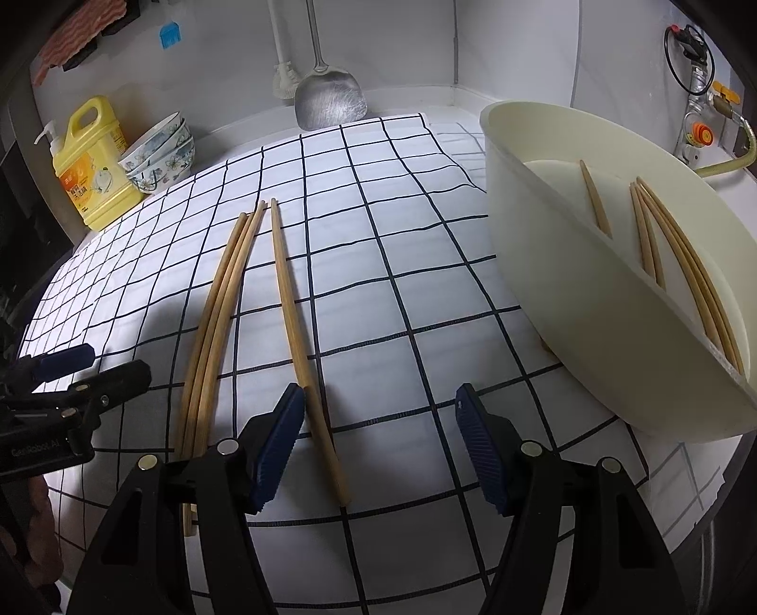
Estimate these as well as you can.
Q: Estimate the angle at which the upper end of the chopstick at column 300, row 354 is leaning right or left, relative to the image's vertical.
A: Left by 14 degrees
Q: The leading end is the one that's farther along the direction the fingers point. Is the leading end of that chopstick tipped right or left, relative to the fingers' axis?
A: Left
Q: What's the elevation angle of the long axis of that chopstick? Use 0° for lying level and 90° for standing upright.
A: 0 degrees
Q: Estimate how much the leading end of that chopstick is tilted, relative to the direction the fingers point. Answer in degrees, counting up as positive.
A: 39
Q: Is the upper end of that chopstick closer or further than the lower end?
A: Further
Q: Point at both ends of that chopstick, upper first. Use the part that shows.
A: column 271, row 198 and column 346, row 506
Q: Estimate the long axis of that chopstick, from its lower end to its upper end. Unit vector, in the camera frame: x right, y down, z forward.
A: (-0.34, -0.73, 0.59)
